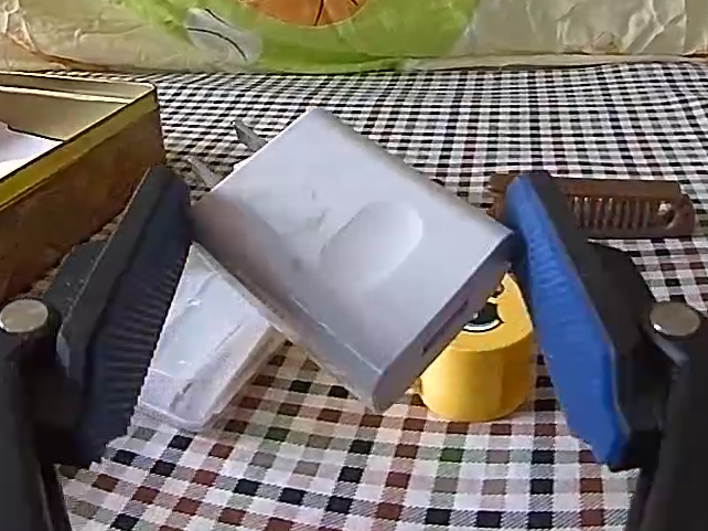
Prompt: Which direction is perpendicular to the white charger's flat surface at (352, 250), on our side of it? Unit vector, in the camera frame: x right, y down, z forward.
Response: [-0.10, -0.40, -0.91]

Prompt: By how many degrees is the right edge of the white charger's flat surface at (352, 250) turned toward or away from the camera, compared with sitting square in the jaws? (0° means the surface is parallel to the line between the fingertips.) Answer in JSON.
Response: {"direction": "toward", "degrees": 7}

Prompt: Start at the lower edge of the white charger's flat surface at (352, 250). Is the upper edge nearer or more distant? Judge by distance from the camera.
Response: More distant.

